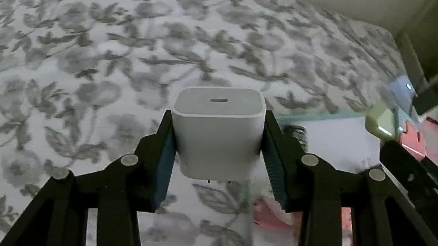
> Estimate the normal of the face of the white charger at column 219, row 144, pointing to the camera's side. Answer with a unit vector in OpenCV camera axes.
(-0.06, 0.68, -0.73)
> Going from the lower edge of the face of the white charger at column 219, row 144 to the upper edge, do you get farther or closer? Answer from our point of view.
closer
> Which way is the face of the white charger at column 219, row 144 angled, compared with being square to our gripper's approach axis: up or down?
down
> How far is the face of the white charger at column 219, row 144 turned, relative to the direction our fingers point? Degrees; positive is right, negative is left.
-5
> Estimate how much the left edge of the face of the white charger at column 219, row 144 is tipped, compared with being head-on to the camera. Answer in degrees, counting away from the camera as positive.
5
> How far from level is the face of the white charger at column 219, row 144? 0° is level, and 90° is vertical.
65°
